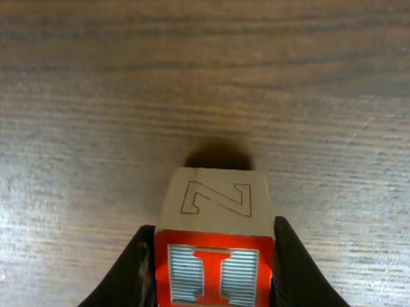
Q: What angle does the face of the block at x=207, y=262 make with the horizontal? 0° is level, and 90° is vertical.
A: 4°
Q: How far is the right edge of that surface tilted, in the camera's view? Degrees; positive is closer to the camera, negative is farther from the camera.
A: 4
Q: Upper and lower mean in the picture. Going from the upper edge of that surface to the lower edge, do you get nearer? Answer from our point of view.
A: no
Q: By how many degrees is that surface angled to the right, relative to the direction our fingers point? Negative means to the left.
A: -3
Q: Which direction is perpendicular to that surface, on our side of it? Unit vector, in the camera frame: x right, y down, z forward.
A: [-0.06, 0.41, -0.91]
